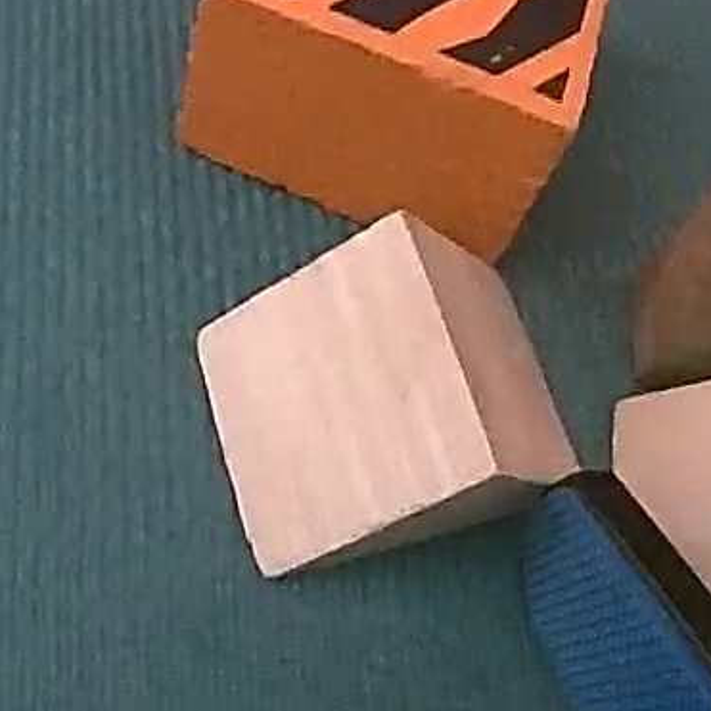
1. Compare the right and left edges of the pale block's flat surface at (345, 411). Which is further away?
The left edge.
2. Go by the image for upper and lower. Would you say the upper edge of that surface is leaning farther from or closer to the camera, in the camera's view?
Farther from the camera.
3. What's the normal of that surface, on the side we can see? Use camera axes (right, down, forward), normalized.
[-0.50, -0.22, -0.84]
